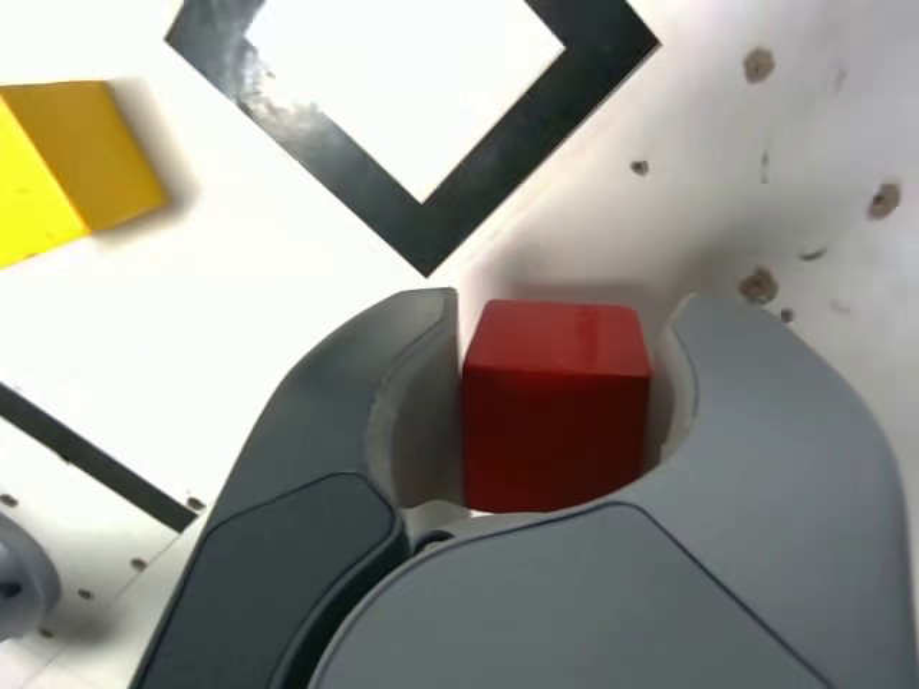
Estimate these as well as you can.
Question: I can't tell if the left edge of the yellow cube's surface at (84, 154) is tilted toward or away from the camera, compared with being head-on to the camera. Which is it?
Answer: toward

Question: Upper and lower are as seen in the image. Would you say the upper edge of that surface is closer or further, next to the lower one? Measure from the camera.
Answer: further

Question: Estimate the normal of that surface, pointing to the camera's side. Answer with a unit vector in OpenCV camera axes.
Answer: [0.93, -0.23, -0.27]

